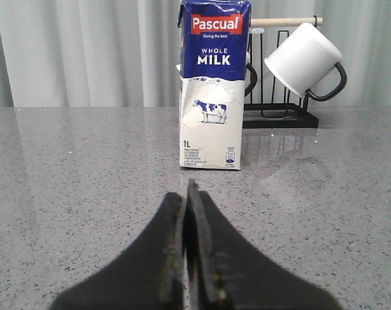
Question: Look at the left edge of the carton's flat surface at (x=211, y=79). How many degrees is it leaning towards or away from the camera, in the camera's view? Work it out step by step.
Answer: Normal (right, down, forward): x=-0.10, y=0.34, z=-0.93
Result: 3° away

